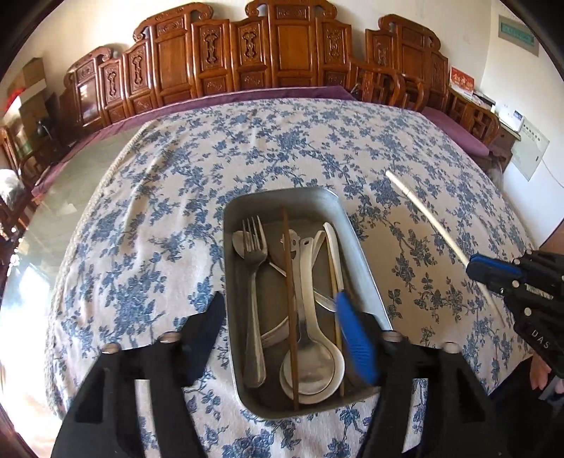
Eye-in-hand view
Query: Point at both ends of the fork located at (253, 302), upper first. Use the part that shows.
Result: (255, 216) and (254, 387)
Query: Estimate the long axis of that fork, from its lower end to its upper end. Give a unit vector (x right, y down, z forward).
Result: [-0.06, -0.70, 0.71]
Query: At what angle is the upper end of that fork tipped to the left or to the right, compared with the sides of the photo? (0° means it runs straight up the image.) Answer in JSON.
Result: {"direction": "none", "degrees": 0}
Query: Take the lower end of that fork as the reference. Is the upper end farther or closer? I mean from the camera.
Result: farther
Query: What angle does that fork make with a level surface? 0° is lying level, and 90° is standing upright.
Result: 7°
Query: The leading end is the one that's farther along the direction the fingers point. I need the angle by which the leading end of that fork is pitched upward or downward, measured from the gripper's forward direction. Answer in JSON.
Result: {"direction": "up", "degrees": 32}
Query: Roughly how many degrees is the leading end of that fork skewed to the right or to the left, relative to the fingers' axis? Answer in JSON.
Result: {"direction": "left", "degrees": 4}
